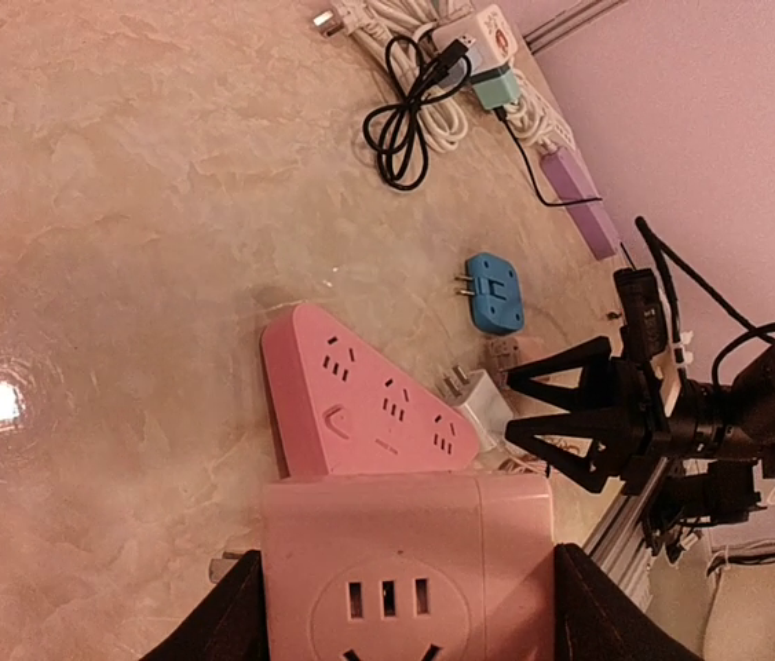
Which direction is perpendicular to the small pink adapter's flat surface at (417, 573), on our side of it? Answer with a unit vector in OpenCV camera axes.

[0.09, -0.26, -0.96]

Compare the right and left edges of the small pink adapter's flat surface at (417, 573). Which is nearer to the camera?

left

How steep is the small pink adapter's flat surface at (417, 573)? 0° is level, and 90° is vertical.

35°

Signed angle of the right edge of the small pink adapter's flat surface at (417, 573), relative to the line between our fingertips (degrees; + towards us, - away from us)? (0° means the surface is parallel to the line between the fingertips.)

-8

